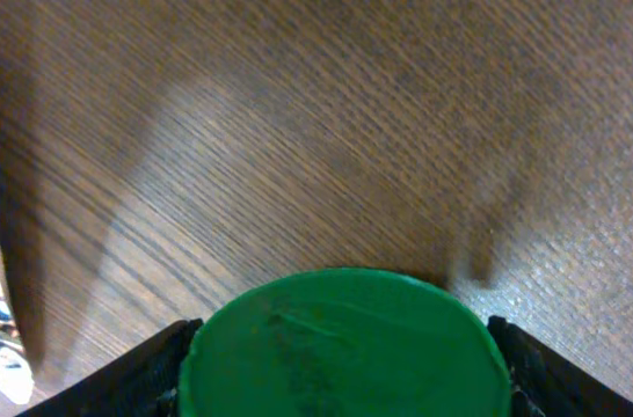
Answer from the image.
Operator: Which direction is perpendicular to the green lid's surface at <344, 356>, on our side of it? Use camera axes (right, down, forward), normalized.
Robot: [0.01, -0.68, -0.74]
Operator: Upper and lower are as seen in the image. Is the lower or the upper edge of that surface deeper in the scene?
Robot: Upper.
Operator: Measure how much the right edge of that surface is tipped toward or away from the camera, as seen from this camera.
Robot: Away by 4°.
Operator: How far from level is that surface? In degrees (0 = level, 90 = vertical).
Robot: 63°.
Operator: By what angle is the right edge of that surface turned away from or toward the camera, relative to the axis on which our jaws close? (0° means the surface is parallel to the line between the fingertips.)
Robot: Away by 3°.
